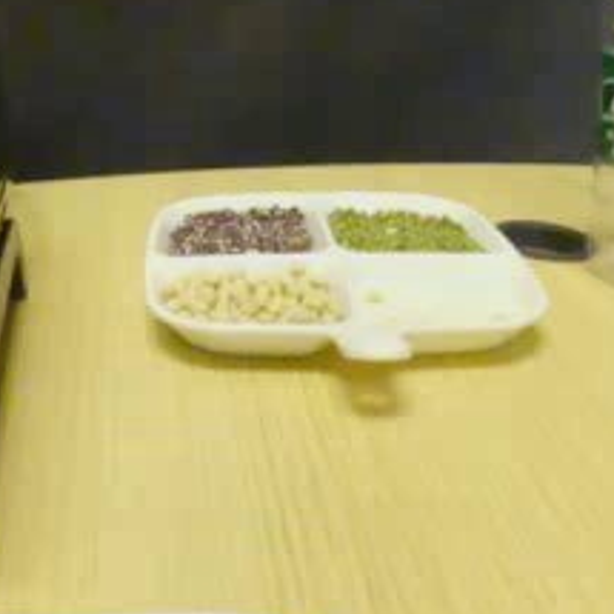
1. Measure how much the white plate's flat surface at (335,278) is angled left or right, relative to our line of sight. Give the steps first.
Normal (right, down, forward): [-0.01, -0.89, -0.47]
Result: 0°
